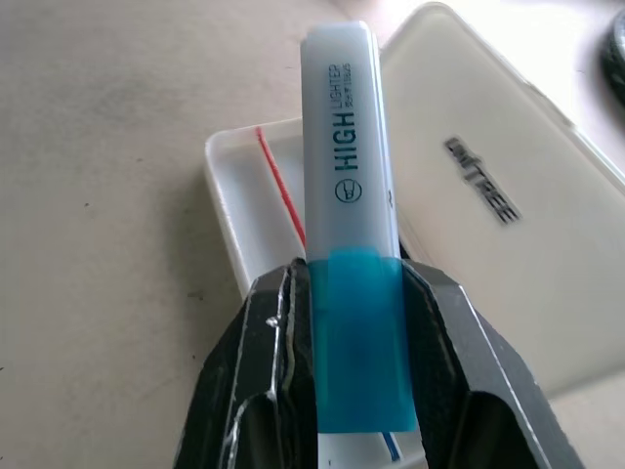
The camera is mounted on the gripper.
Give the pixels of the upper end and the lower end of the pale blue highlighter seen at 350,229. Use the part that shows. 335,24 and 364,432
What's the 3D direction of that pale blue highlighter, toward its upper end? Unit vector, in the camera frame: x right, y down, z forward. x=-0.03, y=-0.93, z=0.36
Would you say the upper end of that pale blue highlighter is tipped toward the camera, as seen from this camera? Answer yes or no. no
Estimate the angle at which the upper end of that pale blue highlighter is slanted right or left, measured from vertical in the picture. 4 deg left
